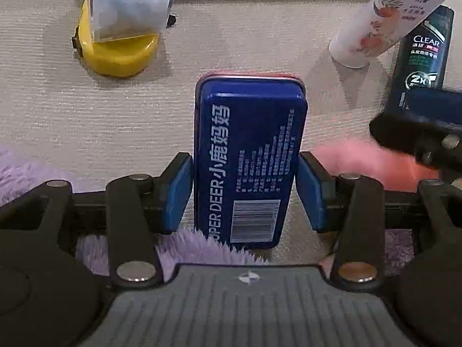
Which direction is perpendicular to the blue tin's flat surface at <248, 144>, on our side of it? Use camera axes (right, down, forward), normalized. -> [0.04, 0.46, -0.89]
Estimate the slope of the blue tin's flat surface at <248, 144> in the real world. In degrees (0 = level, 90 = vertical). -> 47°
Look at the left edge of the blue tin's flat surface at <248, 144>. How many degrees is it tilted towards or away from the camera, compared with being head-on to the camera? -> 5° towards
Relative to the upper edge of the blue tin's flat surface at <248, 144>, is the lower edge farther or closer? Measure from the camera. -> Farther
